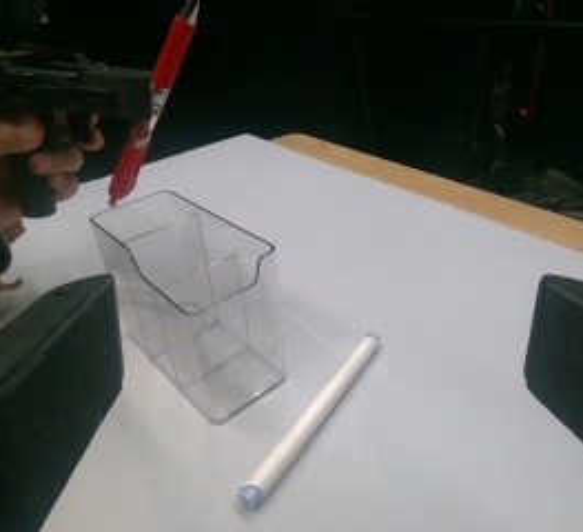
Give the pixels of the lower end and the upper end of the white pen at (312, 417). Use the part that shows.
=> (243, 505) and (377, 336)
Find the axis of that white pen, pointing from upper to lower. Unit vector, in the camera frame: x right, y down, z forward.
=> x=-0.56, y=0.45, z=-0.70
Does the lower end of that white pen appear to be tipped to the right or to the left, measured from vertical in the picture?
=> Left
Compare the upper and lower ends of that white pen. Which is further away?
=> Upper
